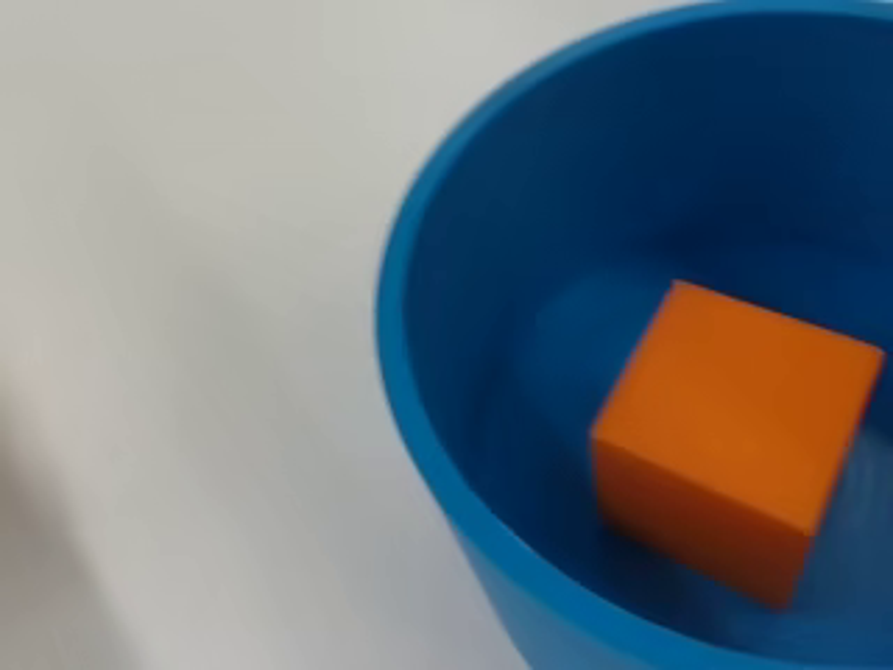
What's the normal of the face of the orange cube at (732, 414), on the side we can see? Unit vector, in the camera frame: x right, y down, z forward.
x=-0.19, y=-0.57, z=-0.80
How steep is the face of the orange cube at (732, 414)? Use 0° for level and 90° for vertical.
1°
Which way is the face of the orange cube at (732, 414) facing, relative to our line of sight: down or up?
Up
